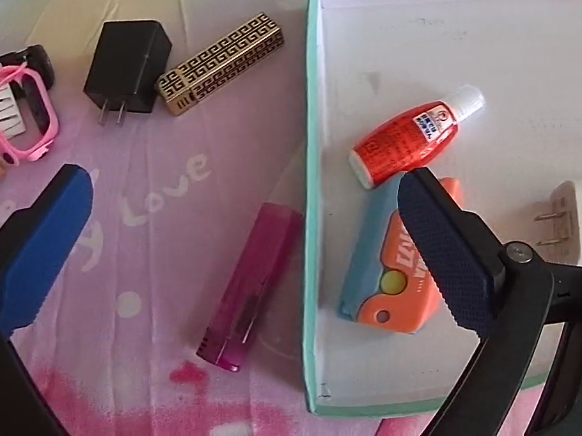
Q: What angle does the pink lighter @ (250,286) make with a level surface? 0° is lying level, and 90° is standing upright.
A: 2°
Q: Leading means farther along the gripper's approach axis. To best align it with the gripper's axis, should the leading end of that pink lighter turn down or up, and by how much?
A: turn it down by 38°
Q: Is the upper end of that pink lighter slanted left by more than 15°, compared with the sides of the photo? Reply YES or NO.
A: NO
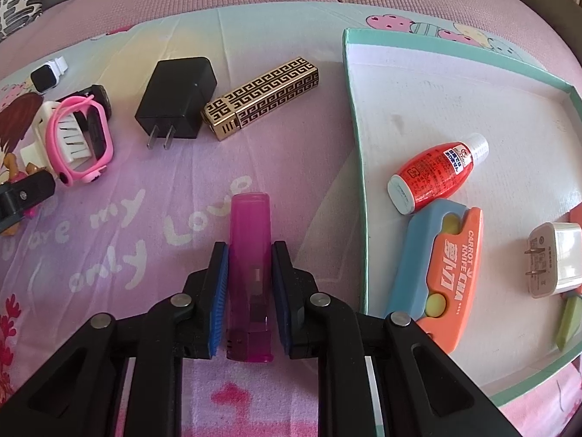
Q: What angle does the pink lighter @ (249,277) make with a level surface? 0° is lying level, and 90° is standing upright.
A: 5°
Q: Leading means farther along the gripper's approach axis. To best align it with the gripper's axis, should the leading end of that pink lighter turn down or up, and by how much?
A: turn it down by 51°
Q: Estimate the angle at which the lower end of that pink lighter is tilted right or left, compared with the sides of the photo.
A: left by 2°
